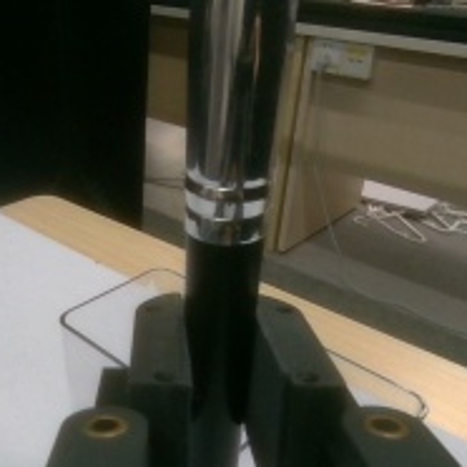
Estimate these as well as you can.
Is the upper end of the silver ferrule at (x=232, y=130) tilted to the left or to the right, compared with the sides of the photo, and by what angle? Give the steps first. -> Ends: upper (x=239, y=0); lower (x=225, y=244)
Result: To the right by 3 deg
